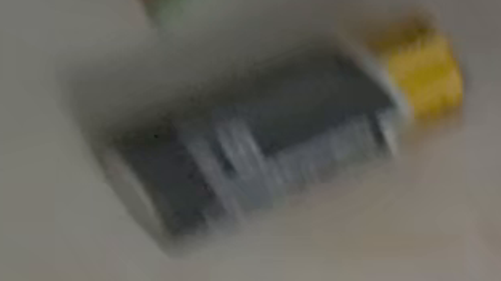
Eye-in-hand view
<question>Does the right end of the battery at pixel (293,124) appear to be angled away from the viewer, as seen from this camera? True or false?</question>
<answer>True.</answer>
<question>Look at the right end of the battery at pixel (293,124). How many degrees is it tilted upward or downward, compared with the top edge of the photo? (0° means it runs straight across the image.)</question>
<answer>Up by 24°.</answer>
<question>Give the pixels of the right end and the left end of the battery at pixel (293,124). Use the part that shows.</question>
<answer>(455,51) and (121,201)</answer>
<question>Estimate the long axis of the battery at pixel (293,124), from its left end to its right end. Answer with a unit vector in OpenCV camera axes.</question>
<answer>[0.84, -0.46, 0.31]</answer>
